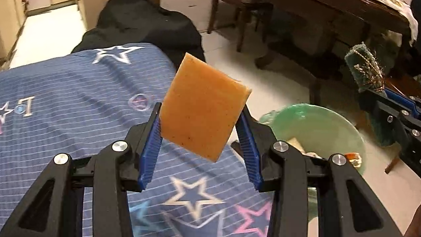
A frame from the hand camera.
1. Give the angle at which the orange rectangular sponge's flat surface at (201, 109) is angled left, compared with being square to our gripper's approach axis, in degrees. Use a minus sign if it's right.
12
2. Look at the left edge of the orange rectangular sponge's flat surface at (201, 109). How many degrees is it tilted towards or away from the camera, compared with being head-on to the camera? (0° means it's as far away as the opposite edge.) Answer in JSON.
{"direction": "away", "degrees": 11}
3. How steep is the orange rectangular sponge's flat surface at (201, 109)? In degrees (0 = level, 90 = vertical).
53 degrees
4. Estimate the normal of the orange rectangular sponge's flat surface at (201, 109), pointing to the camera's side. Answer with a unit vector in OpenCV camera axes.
[-0.14, 0.15, -0.98]
